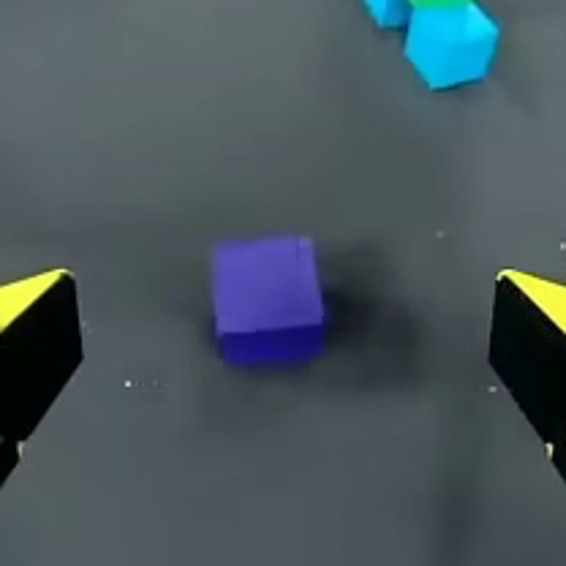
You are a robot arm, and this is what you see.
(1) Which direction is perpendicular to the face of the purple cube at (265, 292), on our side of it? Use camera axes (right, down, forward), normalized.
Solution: (0.03, -0.44, -0.90)
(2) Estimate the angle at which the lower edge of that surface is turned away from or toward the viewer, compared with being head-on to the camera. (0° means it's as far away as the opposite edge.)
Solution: 25 degrees toward.
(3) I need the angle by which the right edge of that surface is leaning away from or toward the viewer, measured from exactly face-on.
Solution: 0 degrees.
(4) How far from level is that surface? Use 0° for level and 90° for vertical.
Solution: 1 degree.
